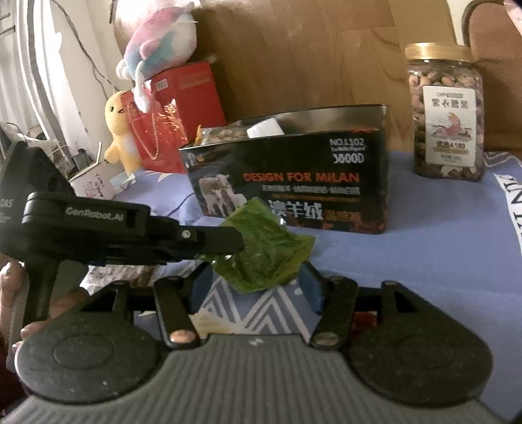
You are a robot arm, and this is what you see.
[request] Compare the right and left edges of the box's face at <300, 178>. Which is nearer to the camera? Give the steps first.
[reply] Normal (right, down, forward): [-0.49, 0.53, -0.69]
Result: The right edge
